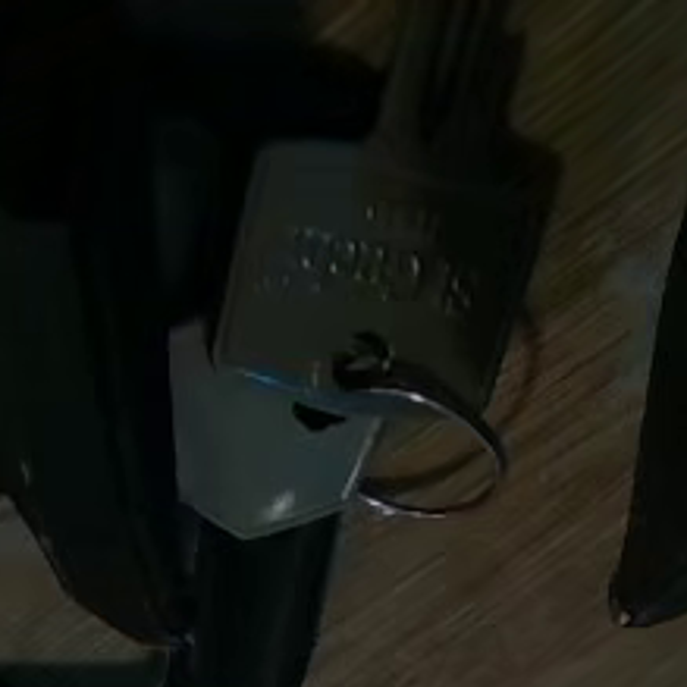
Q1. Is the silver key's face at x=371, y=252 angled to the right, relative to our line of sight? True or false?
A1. true

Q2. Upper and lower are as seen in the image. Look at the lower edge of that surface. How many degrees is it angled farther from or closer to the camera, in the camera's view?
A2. 6 degrees farther from the camera

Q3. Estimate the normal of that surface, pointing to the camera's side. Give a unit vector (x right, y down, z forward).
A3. (0.35, 0.16, -0.92)

